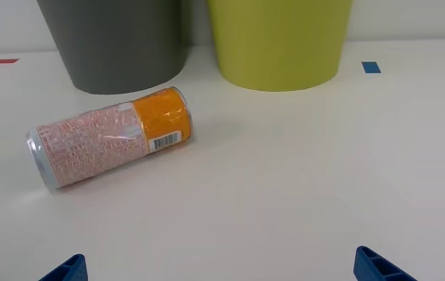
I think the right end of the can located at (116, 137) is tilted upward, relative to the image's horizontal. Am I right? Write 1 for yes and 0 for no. 1
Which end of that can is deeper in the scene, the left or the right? The right end.
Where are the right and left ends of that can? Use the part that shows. (188, 110) and (37, 167)
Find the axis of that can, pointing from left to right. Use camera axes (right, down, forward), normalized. x=0.84, y=-0.36, z=0.40
